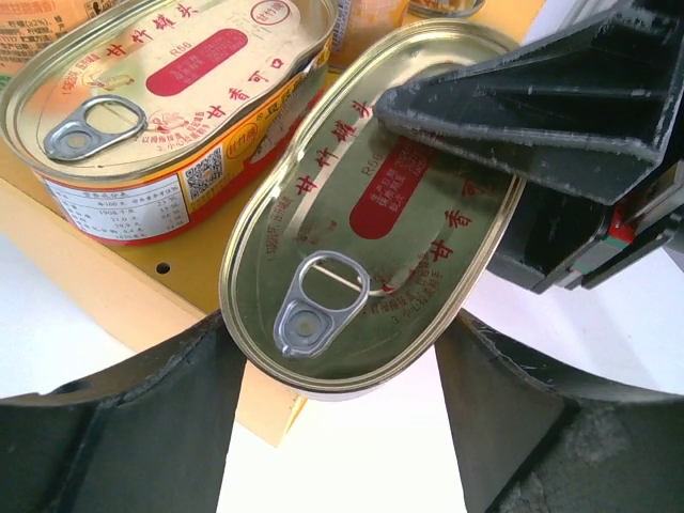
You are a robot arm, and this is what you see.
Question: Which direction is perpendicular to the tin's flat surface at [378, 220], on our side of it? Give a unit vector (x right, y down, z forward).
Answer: [0.03, -0.36, -0.93]

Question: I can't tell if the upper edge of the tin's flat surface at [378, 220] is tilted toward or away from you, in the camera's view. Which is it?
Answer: away from me

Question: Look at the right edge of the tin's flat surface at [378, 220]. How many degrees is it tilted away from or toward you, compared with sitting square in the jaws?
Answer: 2° away from me

